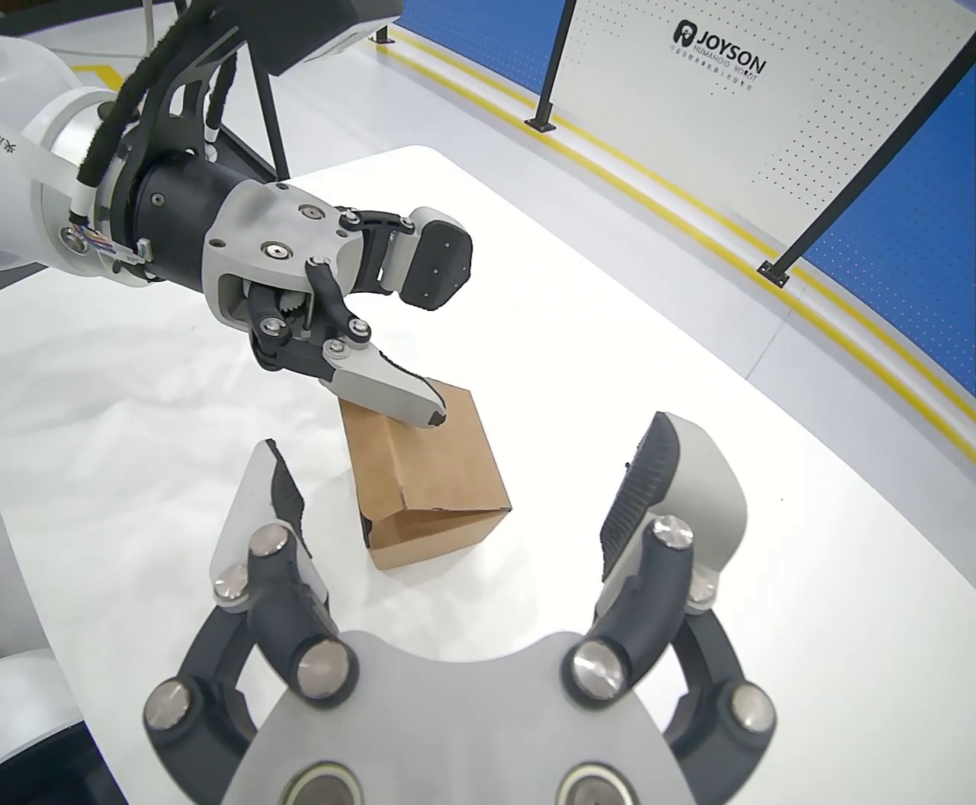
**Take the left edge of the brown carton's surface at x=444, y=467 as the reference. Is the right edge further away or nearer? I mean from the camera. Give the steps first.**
Normal (right, down, forward): [0.72, -0.49, -0.49]
Result: further away

